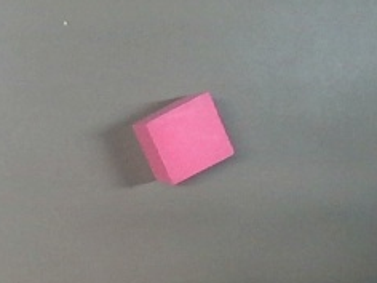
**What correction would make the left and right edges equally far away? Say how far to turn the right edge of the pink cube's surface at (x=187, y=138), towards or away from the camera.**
turn it 12 degrees towards the camera

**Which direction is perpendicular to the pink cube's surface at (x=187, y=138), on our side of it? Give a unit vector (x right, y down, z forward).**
x=0.21, y=0.01, z=-0.98

